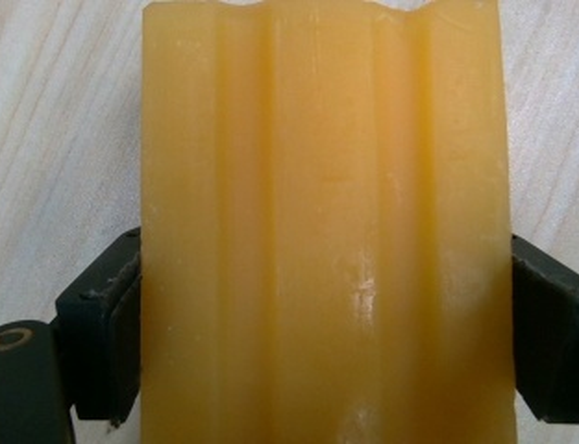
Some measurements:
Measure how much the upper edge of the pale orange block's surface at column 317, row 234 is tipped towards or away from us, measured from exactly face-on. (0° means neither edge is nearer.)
1 deg away from us.
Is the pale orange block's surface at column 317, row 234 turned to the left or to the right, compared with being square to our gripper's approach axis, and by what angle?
1 deg to the right.
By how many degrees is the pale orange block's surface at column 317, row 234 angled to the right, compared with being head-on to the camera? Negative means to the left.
6
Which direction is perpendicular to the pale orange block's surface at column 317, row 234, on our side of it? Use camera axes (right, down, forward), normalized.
[0.04, -0.04, -1.00]
